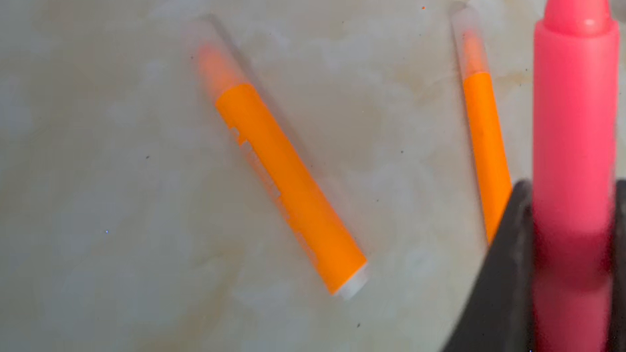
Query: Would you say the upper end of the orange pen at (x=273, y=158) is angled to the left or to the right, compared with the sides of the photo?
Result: left
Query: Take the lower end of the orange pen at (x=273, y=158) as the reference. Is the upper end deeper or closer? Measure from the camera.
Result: deeper
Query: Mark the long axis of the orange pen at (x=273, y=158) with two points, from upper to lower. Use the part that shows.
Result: (x=188, y=25) and (x=358, y=290)
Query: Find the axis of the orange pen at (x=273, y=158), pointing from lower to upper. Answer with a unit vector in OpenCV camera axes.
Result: x=-0.57, y=-0.79, z=0.23
